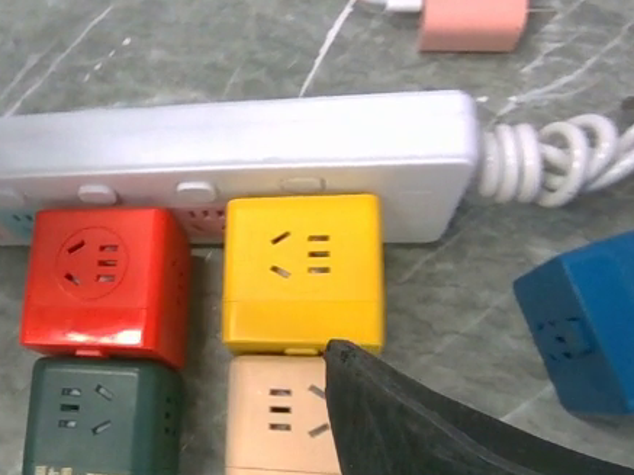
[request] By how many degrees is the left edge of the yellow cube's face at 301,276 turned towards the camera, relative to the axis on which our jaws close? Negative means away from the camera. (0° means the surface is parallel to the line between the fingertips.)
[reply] -13
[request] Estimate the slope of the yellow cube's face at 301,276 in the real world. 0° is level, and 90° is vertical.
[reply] 0 degrees.
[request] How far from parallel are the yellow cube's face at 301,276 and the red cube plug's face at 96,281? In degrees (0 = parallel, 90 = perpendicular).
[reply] 3 degrees.
